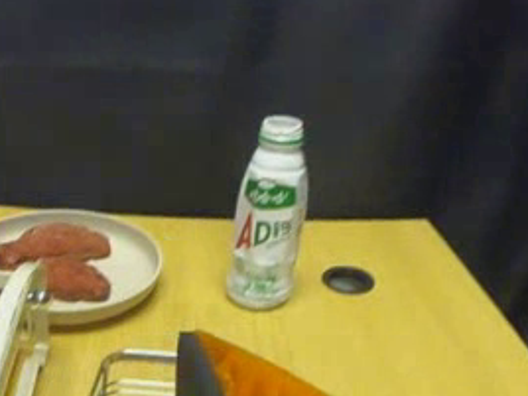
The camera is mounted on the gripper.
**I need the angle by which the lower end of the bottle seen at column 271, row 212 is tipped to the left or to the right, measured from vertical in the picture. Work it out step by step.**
Ends: lower column 255, row 309; upper column 282, row 115
Result: 8° left

